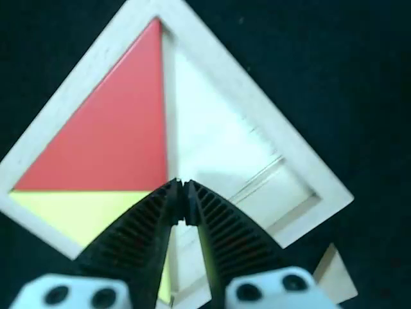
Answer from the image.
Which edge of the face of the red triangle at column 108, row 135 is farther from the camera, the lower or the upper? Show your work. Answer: Normal (right, down, forward): x=0.01, y=0.43, z=-0.90
Result: lower
